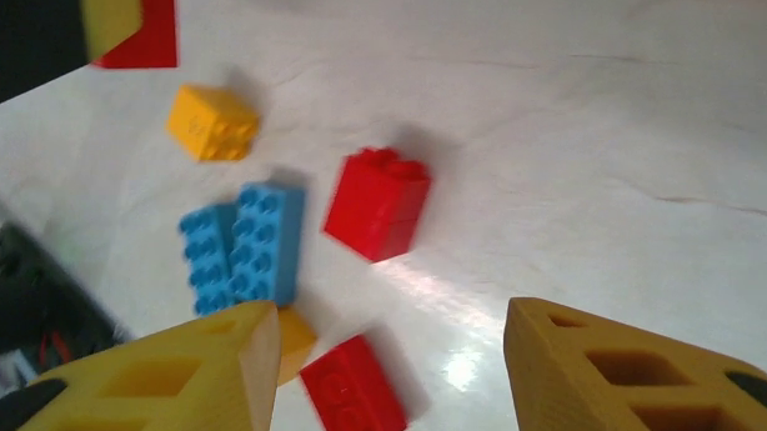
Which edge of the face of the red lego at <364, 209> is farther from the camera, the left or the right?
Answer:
left
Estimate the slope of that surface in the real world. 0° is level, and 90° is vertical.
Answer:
1°
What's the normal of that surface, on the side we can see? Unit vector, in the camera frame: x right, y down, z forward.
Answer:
[-0.53, 0.08, -0.84]
